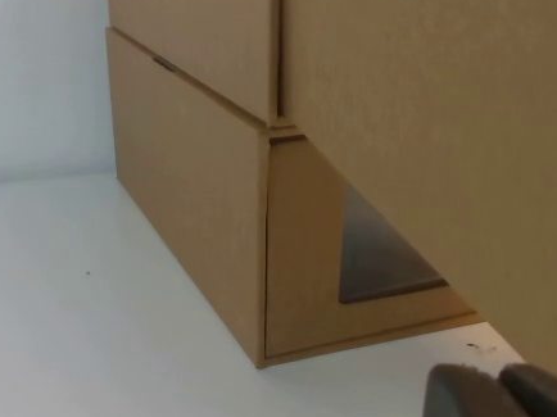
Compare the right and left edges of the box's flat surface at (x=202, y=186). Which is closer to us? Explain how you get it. Normal (right, down, forward): (-0.90, 0.15, -0.40)
Result: The right edge.
